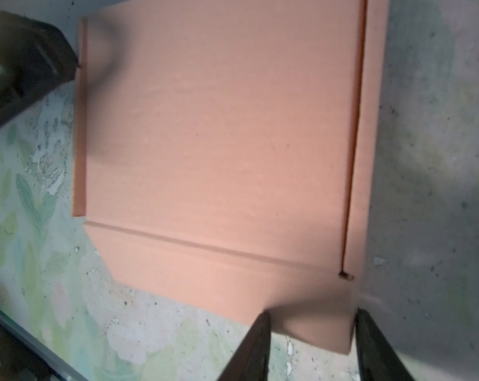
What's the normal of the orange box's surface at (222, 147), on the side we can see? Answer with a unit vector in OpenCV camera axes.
(-0.61, 0.05, -0.79)

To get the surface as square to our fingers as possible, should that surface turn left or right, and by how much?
Turn it right by 22°.

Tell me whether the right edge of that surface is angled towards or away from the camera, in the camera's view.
Towards the camera.

